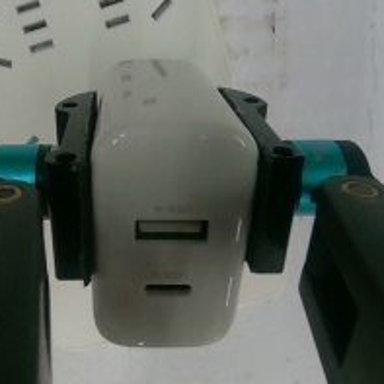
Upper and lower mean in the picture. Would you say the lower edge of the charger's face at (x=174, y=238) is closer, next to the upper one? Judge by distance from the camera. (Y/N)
N
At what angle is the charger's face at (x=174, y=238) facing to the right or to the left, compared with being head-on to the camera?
Right by 7°.
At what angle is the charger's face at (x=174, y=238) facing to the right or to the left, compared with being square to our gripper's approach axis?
0°.
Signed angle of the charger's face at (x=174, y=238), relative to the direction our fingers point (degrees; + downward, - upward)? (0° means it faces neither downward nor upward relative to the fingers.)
3
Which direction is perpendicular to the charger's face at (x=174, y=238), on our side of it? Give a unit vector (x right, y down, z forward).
[0.15, 0.44, -0.88]
